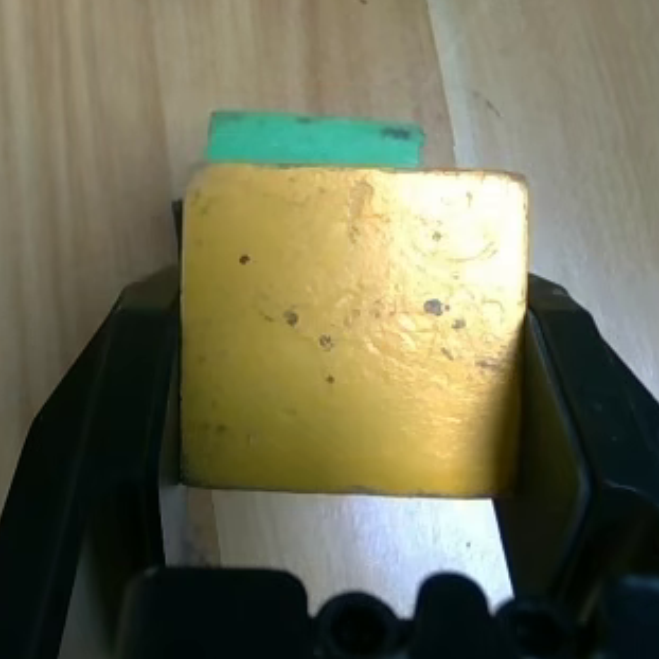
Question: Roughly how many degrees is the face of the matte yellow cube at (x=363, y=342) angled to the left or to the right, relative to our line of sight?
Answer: 4 deg to the right

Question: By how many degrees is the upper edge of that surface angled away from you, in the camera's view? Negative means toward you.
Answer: -5

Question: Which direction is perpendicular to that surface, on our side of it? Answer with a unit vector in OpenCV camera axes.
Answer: (0.04, 0.08, -1.00)

